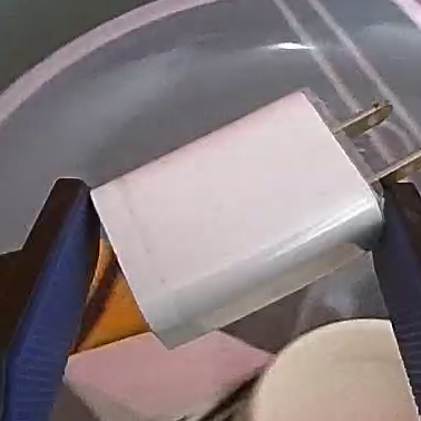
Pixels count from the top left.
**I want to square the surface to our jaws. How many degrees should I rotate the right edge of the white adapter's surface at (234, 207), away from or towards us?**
turn it 8° away from us

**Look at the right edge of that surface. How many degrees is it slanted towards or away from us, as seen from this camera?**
8° towards

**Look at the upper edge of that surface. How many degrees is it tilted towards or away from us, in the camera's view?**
24° away

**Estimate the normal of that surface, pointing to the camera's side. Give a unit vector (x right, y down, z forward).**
x=-0.16, y=-0.40, z=-0.90

